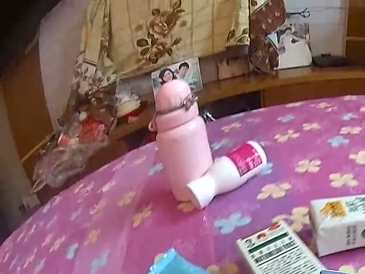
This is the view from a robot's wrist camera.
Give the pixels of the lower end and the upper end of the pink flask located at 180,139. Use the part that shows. 194,197 and 171,80
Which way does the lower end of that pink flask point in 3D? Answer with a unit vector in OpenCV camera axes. [0.26, 0.95, 0.17]
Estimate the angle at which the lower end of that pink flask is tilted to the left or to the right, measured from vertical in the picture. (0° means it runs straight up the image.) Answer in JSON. {"direction": "right", "degrees": 11}
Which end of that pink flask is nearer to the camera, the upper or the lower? upper
